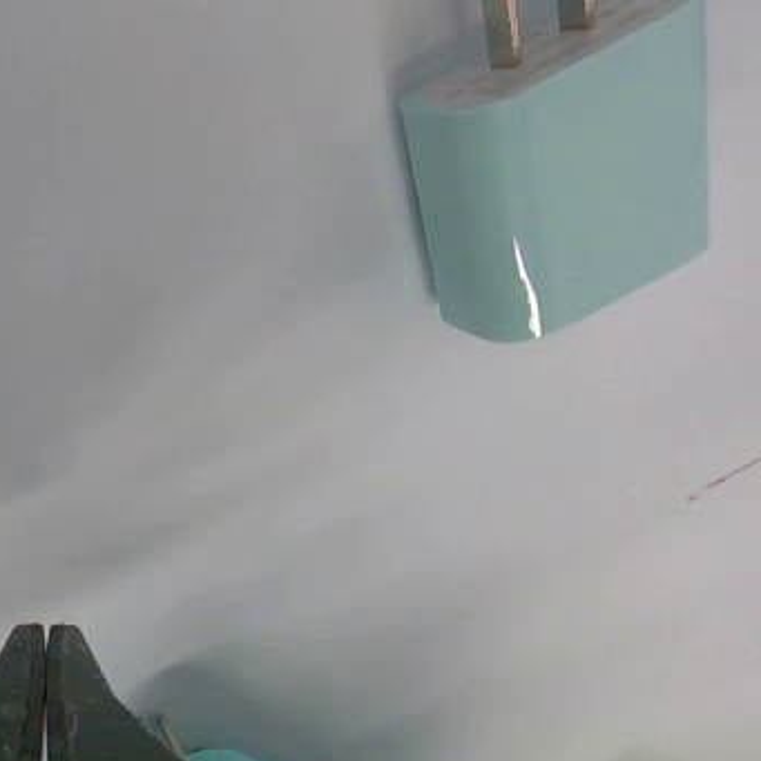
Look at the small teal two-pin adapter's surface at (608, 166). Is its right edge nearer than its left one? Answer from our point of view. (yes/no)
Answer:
No
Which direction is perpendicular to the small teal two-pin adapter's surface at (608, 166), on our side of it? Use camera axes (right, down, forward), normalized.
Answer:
(0.52, 0.26, -0.81)
